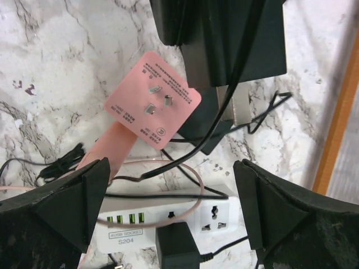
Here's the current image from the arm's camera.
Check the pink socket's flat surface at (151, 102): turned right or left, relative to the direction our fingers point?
Right.
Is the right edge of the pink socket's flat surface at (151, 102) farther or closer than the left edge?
Farther.
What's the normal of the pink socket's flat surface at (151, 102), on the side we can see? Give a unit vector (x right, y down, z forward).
x=0.30, y=0.25, z=-0.92
